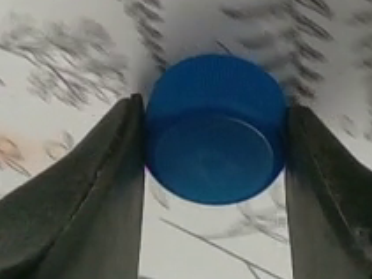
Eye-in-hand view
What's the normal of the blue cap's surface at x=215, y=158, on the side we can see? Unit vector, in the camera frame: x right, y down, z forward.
[-0.06, 0.70, -0.71]
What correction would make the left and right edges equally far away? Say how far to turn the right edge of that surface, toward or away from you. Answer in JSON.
{"turn": "away", "degrees": 2}
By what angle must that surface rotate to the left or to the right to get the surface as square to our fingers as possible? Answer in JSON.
{"turn": "right", "degrees": 1}
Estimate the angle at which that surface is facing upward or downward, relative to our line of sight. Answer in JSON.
{"direction": "down", "degrees": 46}
